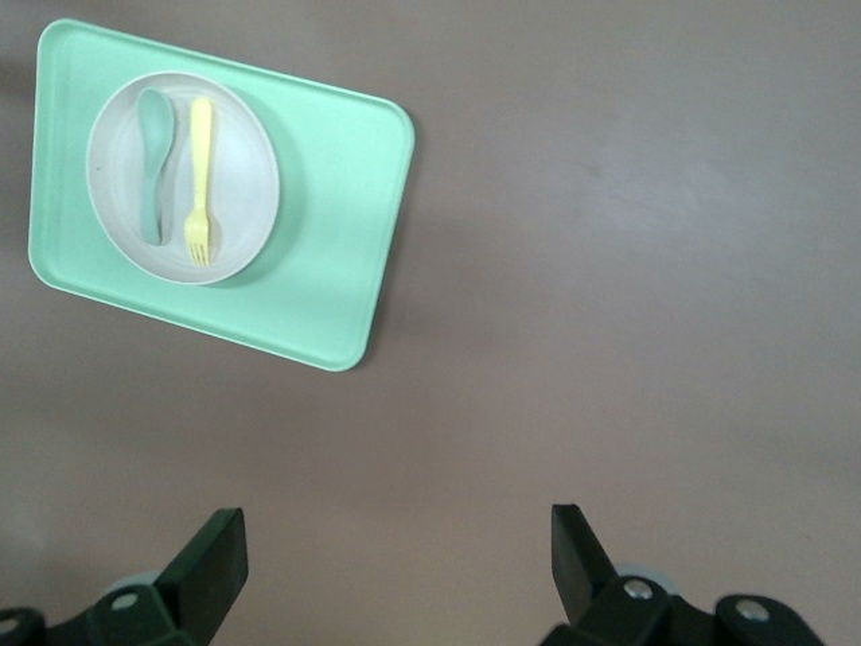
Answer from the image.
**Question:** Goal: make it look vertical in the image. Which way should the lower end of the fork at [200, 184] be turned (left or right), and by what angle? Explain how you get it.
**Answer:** Ends: lower [196, 265]; upper [204, 98]
Result: turn it right by 3 deg

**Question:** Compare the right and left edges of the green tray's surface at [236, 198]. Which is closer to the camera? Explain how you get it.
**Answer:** Normal (right, down, forward): (-0.16, 0.23, -0.96)
Result: right

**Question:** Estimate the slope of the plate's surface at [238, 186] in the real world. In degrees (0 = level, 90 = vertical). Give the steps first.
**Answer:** Normal (right, down, forward): (-0.09, 0.24, -0.97)
Up: (-0.16, 0.23, -0.96)
Result: 4 deg

